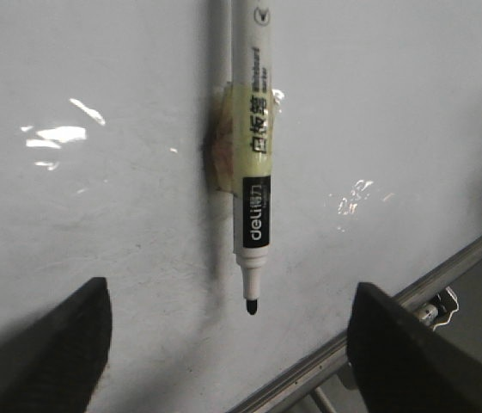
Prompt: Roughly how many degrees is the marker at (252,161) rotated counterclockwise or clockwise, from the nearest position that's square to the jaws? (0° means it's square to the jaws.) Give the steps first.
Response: Ends: upper (251,0); lower (253,314)
Axis, lower to upper (right, down, forward): x=-0.01, y=-0.98, z=-0.22
Fingers: x=-0.03, y=-0.39, z=0.92
Result: 3 degrees counterclockwise

